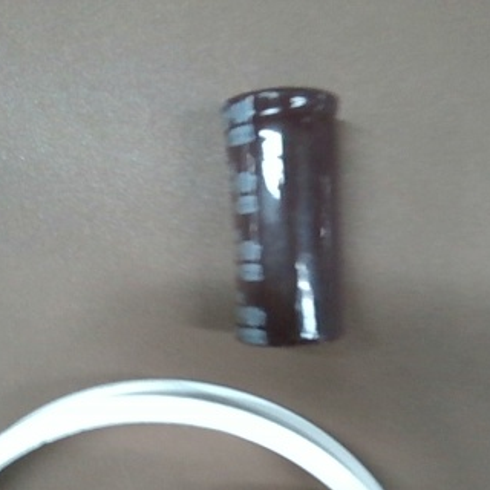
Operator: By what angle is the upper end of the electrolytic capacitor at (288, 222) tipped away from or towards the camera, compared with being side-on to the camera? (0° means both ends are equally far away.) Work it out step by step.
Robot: Ends: upper (287, 87); lower (288, 345)
Axis, lower to upper (right, down, forward): [-0.01, -1.00, 0.04]
Result: 5° away from the camera
